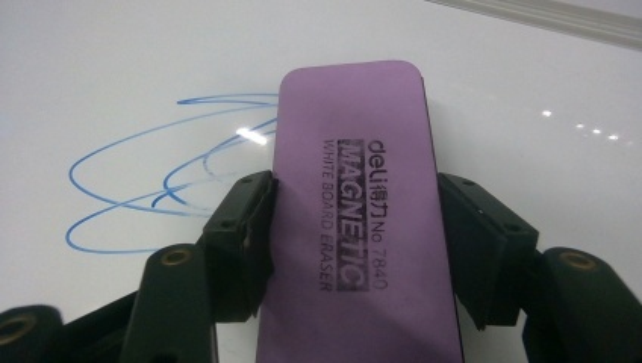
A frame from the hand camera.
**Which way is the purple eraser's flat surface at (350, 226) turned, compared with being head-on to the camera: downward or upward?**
up

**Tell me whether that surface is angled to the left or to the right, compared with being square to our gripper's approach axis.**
left

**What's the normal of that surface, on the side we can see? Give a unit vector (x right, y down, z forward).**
[-0.11, -0.36, -0.93]

